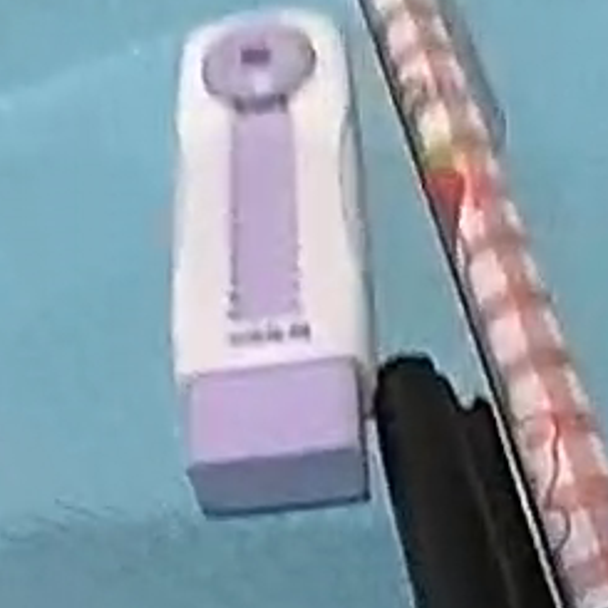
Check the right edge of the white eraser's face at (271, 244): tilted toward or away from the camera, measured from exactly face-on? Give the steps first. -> Normal (right, down, forward): (-0.13, -0.63, -0.76)
Result: toward
